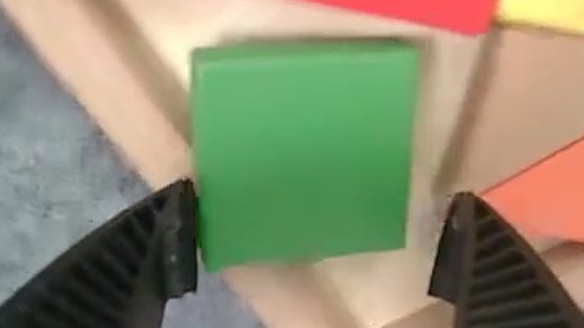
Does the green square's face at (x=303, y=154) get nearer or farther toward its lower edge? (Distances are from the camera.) Farther
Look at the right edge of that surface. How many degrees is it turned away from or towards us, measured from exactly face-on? Away from us by 8 deg
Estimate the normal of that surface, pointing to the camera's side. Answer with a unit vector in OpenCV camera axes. [0.11, 0.48, -0.87]
